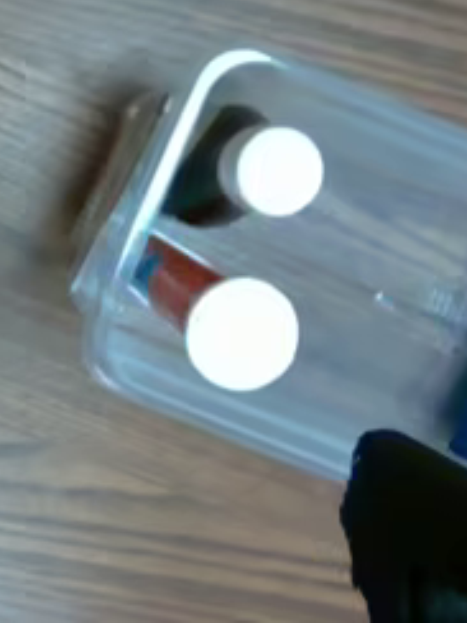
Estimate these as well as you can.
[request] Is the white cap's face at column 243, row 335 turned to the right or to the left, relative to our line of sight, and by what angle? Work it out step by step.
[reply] Normal (right, down, forward): [0.31, 0.23, -0.92]
Result: 19° right
